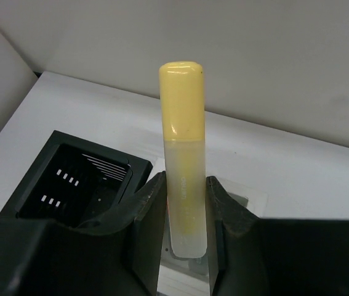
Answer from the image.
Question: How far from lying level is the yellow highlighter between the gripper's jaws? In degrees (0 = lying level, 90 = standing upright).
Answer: 41 deg

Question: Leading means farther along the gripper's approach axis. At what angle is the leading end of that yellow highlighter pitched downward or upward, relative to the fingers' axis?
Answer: upward by 57 deg

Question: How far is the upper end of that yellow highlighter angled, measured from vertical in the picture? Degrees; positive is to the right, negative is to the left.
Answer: -2

